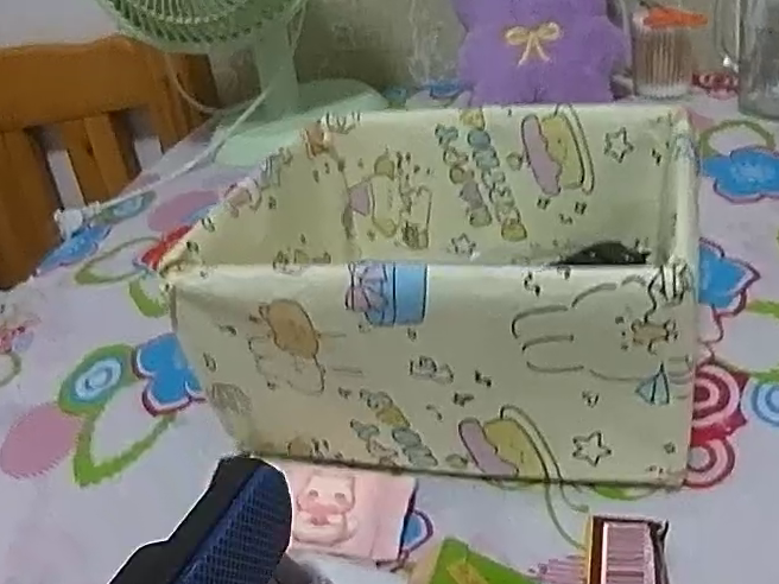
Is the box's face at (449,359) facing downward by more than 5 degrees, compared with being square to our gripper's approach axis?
Yes
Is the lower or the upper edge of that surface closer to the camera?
Upper
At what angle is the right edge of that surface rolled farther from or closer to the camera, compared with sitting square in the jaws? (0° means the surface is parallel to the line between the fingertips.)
4 degrees closer
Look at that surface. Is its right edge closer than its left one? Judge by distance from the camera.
Yes
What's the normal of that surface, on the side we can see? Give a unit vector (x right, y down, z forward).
[-0.29, 0.58, -0.76]
